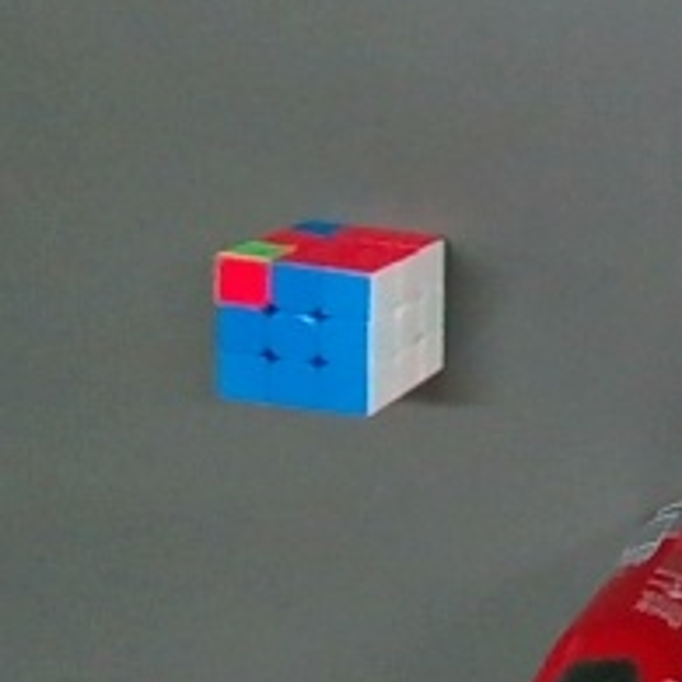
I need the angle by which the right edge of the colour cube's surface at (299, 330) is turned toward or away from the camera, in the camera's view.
toward by 31 degrees
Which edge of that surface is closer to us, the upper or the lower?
upper
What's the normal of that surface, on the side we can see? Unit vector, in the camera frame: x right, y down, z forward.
x=-0.48, y=0.26, z=-0.84
